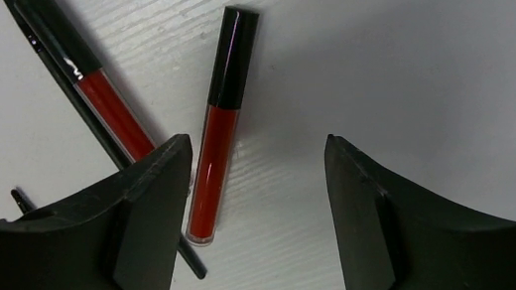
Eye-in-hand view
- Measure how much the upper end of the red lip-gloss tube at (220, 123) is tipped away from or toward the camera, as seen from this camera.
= Toward by 26°.
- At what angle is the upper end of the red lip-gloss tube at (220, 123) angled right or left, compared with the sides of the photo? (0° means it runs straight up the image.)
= Right by 11°.
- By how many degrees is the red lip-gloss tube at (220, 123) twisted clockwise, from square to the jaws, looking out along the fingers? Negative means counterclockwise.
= 15
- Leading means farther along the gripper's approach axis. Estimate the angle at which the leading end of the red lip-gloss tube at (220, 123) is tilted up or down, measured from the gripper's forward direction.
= Up by 59°.
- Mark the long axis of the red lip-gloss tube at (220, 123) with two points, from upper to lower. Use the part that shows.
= (242, 8) and (196, 245)
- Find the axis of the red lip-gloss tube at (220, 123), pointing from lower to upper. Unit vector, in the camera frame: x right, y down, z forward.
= x=0.21, y=-0.88, z=-0.43
